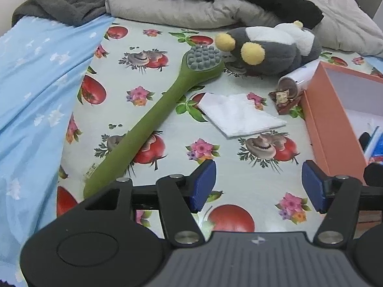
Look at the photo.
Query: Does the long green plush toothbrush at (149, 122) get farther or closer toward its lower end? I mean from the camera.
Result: closer
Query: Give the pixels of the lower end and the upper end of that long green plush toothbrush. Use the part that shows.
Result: (89, 201) and (217, 48)
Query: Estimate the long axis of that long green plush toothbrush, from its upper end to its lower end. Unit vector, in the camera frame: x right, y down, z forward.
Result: x=-0.44, y=0.69, z=-0.58
